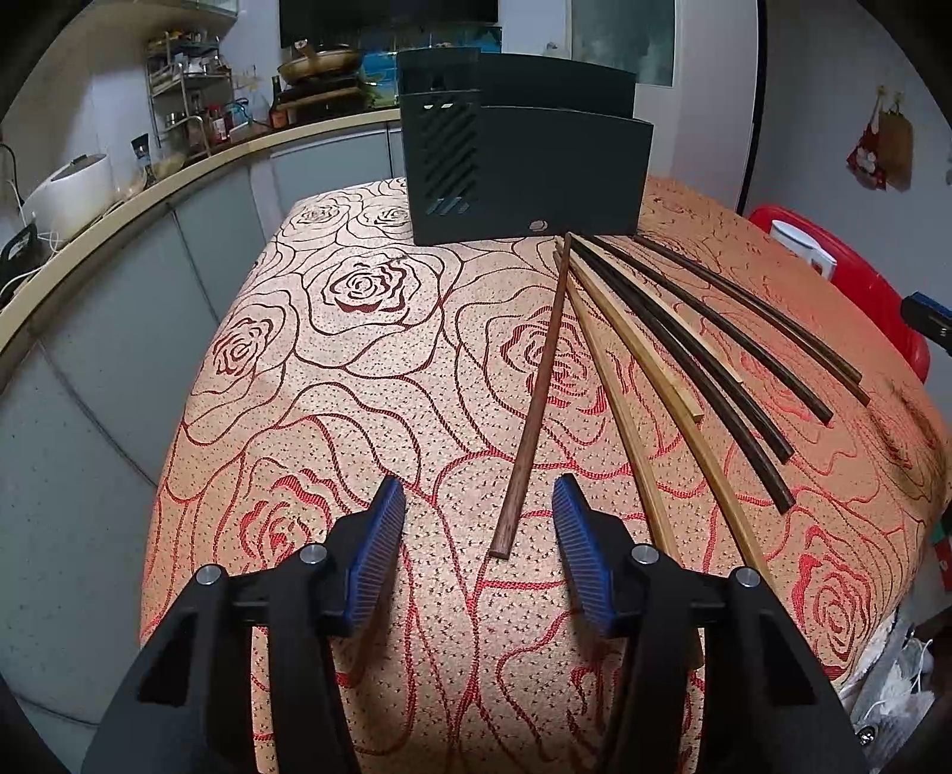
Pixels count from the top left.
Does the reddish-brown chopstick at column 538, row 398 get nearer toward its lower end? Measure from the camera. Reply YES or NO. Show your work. Ends: lower column 498, row 559; upper column 570, row 235
Axis, upper to lower (right, down, forward): (-0.27, 0.70, -0.66)
Result: YES
